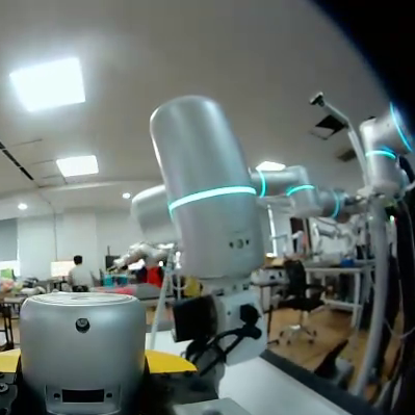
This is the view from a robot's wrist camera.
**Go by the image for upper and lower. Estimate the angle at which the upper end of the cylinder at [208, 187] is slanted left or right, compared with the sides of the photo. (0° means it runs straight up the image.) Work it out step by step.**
Ends: upper [174, 99]; lower [226, 280]
Result: 16 deg left.

